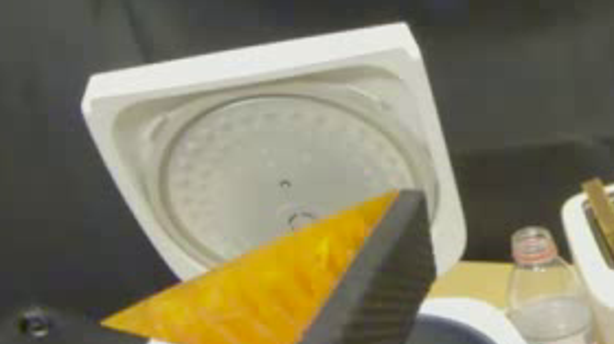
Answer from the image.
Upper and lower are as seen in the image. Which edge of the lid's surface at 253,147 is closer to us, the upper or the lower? the upper edge
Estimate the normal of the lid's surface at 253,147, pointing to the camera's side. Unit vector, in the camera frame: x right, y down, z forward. x=0.07, y=0.62, z=-0.78
